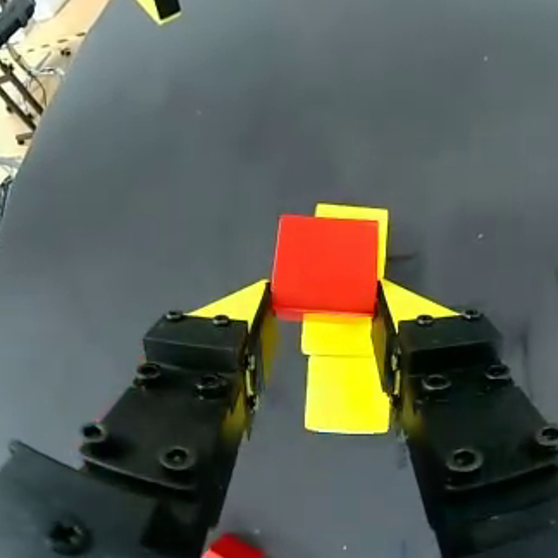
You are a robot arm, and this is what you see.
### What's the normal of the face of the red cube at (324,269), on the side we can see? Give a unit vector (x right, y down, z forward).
x=-0.17, y=-0.24, z=-0.96

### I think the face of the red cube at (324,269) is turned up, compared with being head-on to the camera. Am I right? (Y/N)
Y

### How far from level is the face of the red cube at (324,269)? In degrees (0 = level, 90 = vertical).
3 degrees

